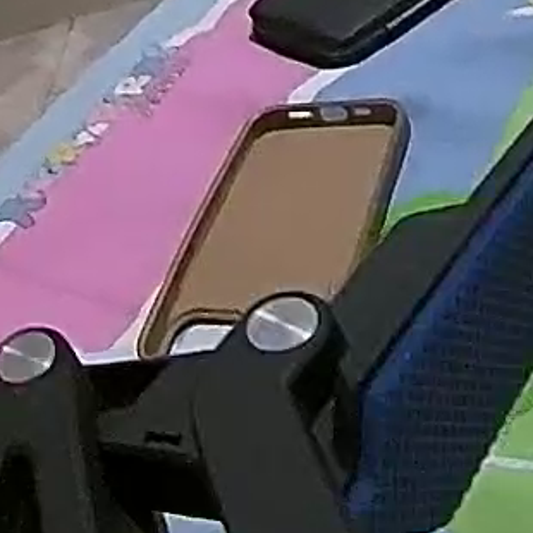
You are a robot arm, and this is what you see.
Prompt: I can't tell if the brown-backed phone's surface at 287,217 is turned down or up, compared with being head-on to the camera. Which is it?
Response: up

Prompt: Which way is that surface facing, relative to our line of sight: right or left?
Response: left

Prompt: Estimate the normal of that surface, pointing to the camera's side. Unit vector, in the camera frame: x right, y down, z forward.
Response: x=-0.36, y=-0.74, z=-0.57

